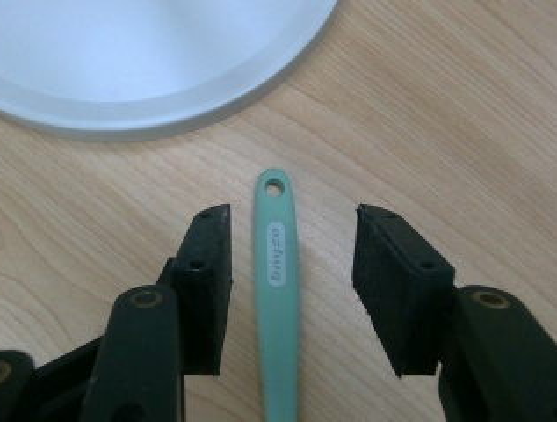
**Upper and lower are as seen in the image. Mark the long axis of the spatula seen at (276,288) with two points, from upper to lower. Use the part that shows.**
(272,169) and (280,421)

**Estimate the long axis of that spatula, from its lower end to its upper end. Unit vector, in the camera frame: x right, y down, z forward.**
(-0.04, -0.99, 0.16)

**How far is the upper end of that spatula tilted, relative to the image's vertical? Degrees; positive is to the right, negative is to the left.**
-2

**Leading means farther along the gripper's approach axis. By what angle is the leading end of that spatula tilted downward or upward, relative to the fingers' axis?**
63° upward

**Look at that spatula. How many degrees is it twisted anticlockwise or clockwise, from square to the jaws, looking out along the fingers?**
2° anticlockwise

